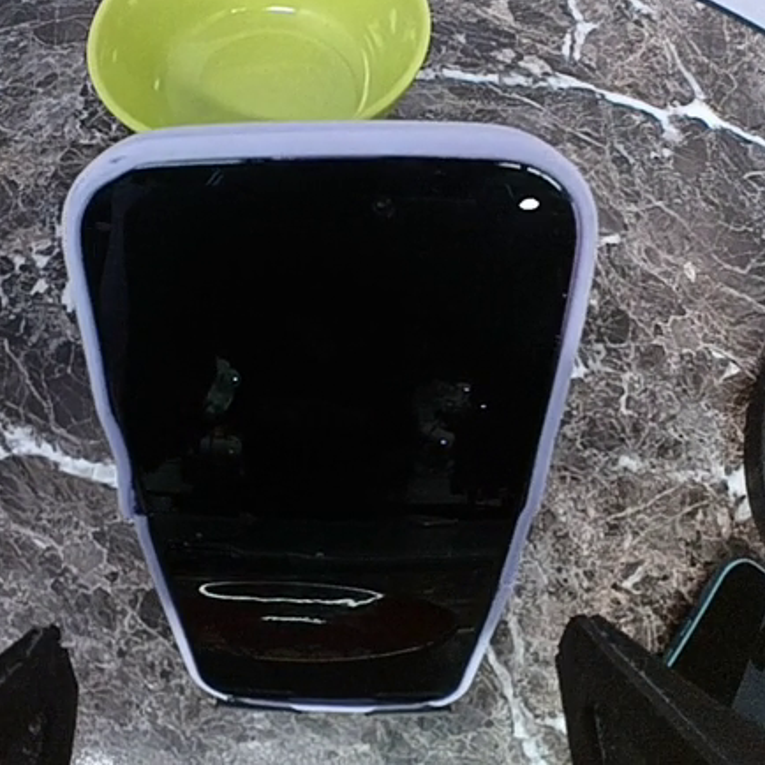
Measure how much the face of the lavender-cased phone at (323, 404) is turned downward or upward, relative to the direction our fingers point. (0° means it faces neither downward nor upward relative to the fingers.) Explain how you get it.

Normal (right, down, forward): (0.05, 0.57, -0.82)
Fingers: (-0.11, -0.46, 0.88)
Result: downward by 7°

